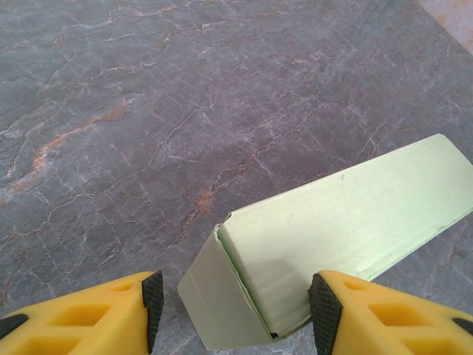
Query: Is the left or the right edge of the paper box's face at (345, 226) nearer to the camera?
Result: left
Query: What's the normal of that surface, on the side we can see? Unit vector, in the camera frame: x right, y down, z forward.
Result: [0.30, -0.46, -0.83]
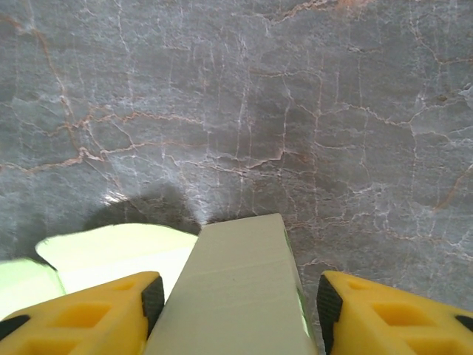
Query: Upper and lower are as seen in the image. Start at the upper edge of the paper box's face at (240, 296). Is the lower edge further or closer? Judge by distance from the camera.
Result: closer
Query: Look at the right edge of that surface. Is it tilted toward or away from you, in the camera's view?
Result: toward
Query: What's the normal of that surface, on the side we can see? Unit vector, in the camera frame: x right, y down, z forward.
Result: [-0.19, -0.97, -0.17]
